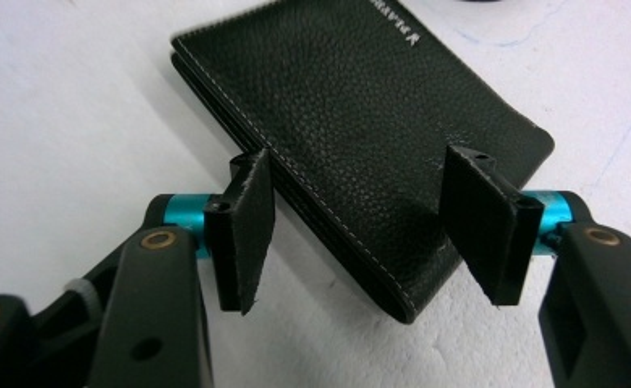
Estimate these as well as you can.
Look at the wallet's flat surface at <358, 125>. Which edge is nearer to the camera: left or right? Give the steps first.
Normal (right, down, forward): (0.23, -0.39, -0.89)
Result: Left.
